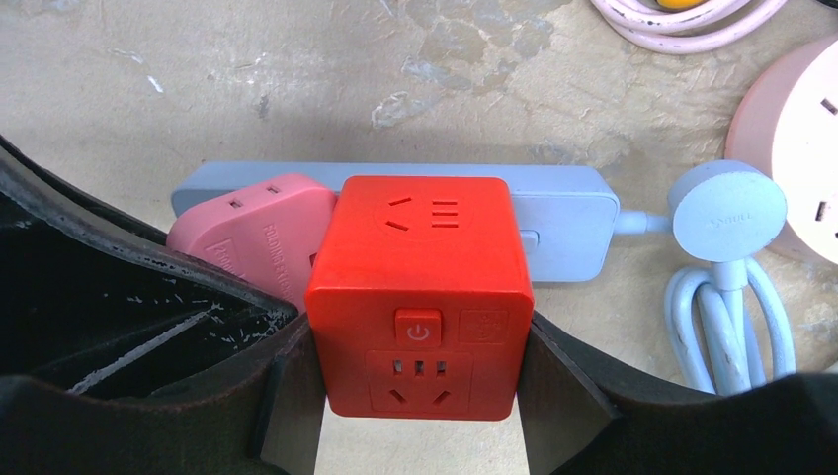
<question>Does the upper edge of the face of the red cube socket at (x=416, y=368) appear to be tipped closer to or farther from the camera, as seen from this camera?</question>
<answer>Closer.</answer>
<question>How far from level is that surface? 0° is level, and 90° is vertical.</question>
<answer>28°.</answer>
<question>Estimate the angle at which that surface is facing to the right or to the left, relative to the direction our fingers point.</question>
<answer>Left by 1°.</answer>
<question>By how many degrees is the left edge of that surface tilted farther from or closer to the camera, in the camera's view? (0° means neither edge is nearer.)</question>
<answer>Farther by 3°.</answer>
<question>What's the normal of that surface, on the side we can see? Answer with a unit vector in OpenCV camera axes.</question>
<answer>[-0.04, 0.54, -0.84]</answer>
